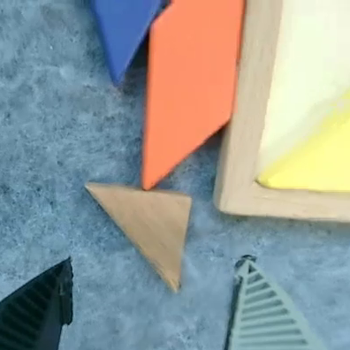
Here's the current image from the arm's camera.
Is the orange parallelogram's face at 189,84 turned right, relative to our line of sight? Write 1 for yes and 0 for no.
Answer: 1
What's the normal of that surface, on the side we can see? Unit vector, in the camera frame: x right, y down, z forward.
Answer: [0.15, 0.24, -0.96]
